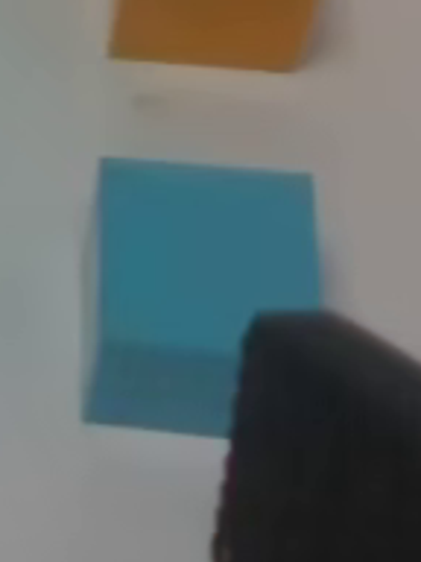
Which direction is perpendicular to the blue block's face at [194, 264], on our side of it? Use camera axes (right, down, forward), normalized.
[0.14, -0.45, -0.88]
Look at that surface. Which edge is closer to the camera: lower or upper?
Lower
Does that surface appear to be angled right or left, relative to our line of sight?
Right
